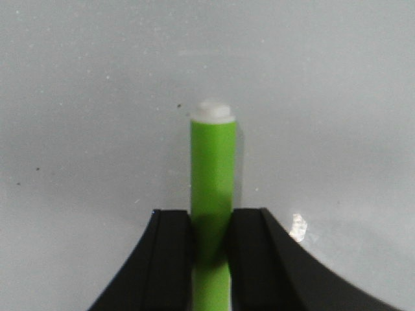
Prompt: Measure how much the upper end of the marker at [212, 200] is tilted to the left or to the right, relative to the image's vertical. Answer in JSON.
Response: {"direction": "right", "degrees": 1}

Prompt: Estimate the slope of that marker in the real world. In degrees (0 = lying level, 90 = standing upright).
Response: 5°

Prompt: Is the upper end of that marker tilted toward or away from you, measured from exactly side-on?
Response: toward

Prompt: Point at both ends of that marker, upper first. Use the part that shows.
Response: [213, 101] and [210, 310]

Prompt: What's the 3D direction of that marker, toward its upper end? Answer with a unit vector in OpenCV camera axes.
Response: [0.00, -0.94, -0.35]

